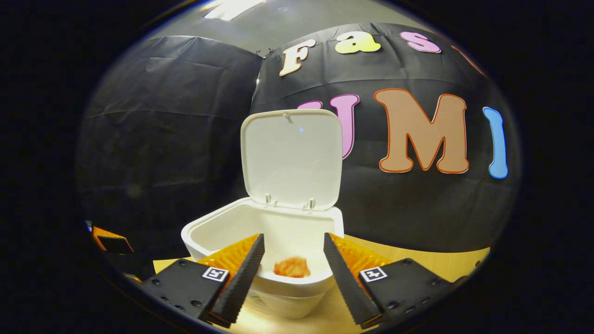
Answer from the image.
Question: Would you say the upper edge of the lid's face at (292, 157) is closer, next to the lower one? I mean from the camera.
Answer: Yes

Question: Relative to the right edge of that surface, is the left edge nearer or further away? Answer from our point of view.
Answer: Further away

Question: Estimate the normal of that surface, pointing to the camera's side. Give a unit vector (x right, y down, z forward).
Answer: (-0.28, 0.20, -0.94)

